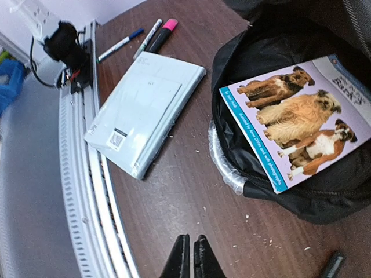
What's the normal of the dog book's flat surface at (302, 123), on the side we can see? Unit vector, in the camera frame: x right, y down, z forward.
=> [-0.18, -0.52, -0.83]
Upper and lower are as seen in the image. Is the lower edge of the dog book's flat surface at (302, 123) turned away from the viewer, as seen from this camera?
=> no
